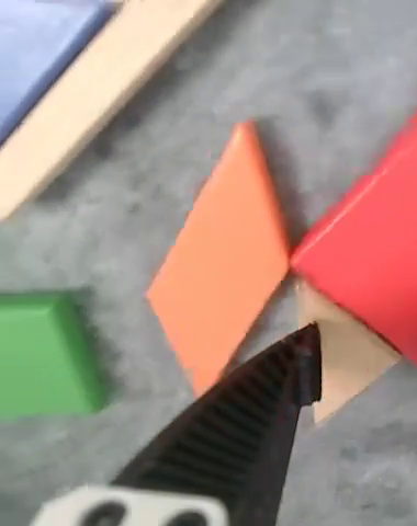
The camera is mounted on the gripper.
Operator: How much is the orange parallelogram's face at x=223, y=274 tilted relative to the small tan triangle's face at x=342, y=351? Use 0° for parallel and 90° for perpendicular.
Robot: 3°
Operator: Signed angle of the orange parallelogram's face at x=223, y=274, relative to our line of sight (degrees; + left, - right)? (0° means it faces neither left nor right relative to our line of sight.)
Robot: 22
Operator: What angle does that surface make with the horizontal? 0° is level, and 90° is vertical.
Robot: 2°
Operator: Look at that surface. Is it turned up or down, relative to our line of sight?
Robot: down
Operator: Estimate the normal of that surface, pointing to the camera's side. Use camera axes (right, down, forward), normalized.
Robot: x=-0.36, y=0.45, z=-0.82
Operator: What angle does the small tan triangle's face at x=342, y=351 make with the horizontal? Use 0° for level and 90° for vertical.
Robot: 2°
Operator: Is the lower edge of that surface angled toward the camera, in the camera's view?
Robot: no
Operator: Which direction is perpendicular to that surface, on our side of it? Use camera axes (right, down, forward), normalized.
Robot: x=-0.34, y=0.41, z=-0.85
